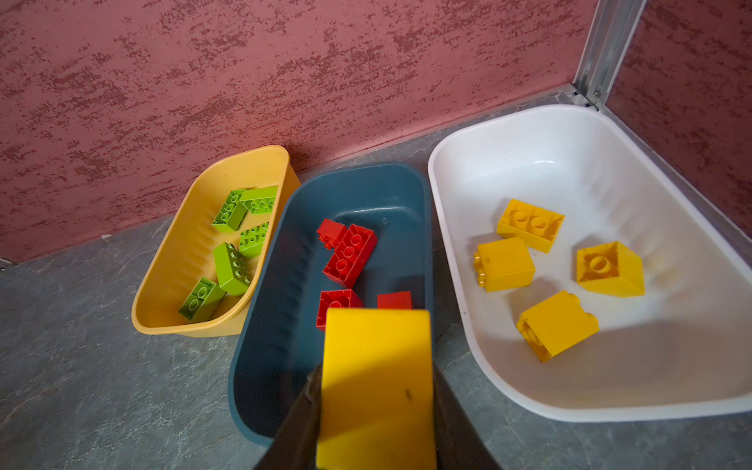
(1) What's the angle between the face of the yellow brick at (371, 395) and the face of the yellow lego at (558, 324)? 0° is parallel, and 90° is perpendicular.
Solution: 20 degrees
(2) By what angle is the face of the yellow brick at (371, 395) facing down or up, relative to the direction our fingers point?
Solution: up by 45 degrees
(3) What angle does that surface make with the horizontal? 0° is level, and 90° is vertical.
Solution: 22 degrees
